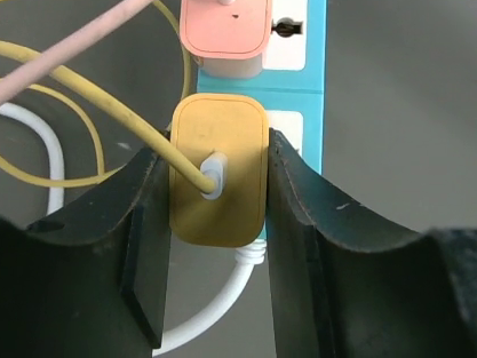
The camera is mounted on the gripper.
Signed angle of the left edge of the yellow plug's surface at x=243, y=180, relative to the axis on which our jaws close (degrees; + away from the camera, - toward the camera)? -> 0
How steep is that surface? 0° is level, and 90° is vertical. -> 24 degrees
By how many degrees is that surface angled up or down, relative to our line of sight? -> Down by 9 degrees
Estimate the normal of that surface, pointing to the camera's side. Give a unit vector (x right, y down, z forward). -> (0.02, 0.16, -0.99)
